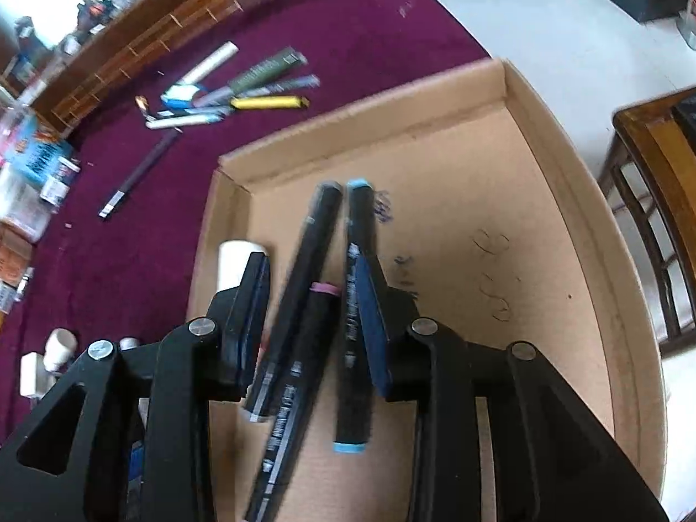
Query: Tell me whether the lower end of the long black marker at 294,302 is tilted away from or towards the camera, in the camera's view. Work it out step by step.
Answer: Ends: lower 252,420; upper 334,181
Axis, upper to lower (right, down, forward): x=-0.26, y=0.92, z=-0.31
Result: towards the camera
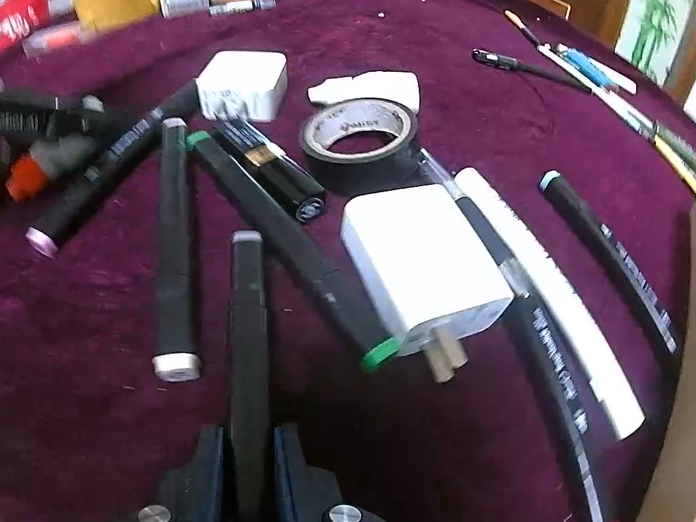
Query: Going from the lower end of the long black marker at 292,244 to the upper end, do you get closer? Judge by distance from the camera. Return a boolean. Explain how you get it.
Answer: Ends: upper 190,135; lower 387,359
Axis, lower to upper (right, down, forward): x=-0.61, y=-0.67, z=0.43
Result: false
